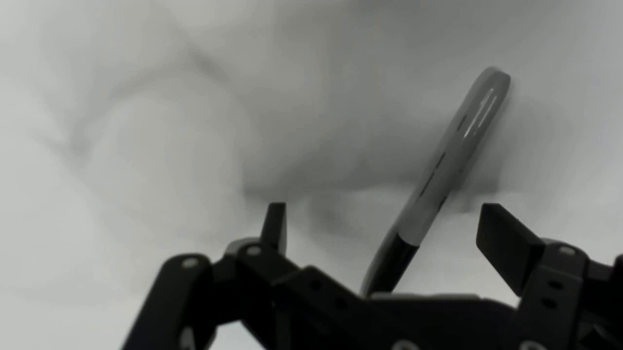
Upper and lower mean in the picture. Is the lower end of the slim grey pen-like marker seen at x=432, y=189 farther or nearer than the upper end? farther
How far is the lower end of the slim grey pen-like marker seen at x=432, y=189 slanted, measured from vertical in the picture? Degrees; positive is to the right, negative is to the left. -30
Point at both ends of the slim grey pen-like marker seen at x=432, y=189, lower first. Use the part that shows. x=369, y=299 and x=501, y=69
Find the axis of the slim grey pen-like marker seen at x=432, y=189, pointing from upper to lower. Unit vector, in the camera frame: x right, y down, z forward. x=-0.37, y=0.86, z=0.34
